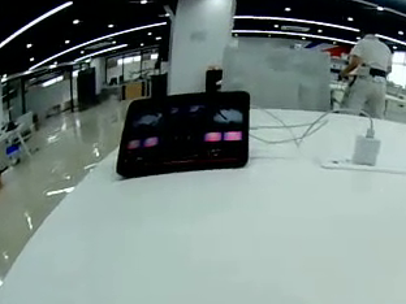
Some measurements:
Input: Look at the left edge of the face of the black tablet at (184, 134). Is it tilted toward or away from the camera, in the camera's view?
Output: away
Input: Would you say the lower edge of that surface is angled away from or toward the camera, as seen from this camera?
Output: toward
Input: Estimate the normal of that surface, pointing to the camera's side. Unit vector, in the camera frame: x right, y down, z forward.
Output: [-0.12, -0.41, -0.91]
